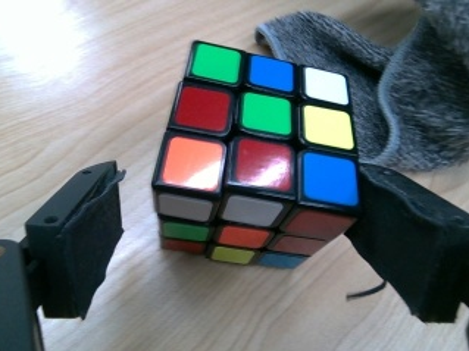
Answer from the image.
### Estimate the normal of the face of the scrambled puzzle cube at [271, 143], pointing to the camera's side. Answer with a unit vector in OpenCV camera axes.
(0.19, -0.44, -0.88)

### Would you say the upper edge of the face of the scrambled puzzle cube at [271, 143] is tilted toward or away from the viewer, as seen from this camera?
Away from the viewer

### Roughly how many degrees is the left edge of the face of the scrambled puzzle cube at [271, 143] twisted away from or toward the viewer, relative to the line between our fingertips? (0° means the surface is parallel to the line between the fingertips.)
6° toward the viewer

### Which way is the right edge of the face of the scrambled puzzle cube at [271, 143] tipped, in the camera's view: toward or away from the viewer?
Away from the viewer

